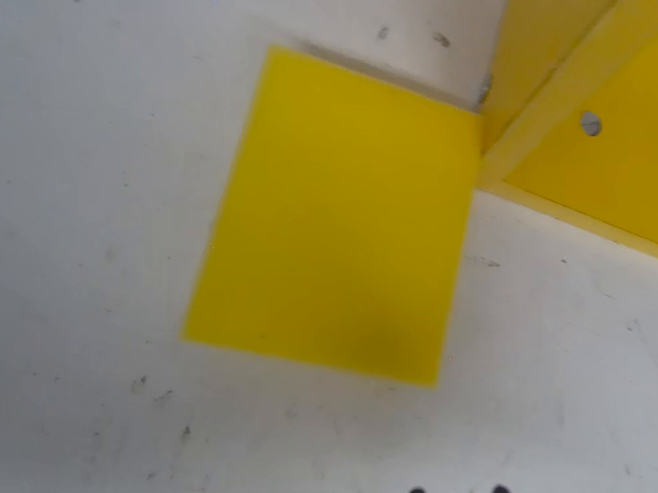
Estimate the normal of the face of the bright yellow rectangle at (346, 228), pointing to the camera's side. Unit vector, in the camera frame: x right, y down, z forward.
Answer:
[0.06, -0.17, -0.98]
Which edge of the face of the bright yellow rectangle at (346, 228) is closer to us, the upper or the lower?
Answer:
The lower edge.
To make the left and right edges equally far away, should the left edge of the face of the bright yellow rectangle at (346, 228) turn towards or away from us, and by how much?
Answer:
Turn it away from us by 6°.
